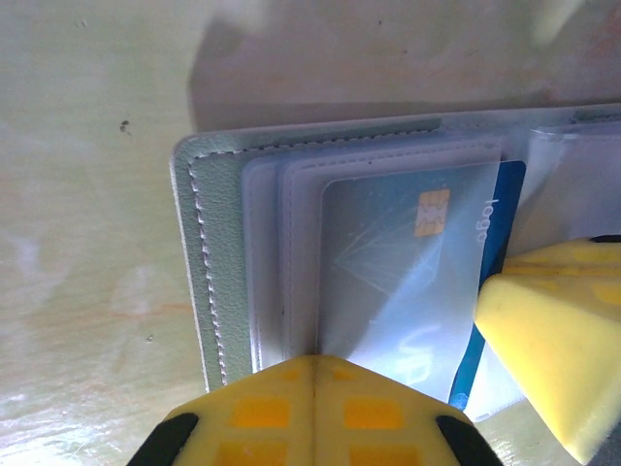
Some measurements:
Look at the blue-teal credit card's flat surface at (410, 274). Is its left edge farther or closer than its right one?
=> closer
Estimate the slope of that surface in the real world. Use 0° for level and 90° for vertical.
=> 2°
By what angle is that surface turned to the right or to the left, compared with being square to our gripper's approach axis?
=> 22° right
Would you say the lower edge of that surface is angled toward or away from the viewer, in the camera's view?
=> away
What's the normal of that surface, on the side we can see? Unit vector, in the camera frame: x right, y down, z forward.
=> [0.35, 0.40, -0.85]
